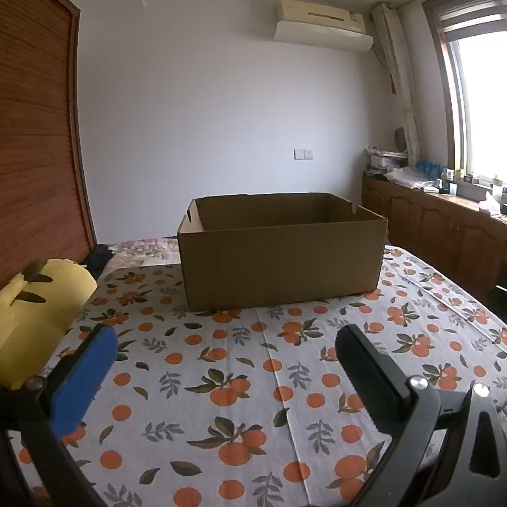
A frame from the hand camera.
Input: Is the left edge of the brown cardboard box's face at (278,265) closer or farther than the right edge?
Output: closer
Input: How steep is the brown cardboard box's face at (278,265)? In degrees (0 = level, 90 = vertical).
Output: 87°
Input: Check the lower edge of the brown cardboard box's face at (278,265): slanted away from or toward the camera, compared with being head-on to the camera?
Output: away
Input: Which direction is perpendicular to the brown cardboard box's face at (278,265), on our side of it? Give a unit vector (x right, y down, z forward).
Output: x=0.14, y=0.42, z=-0.90
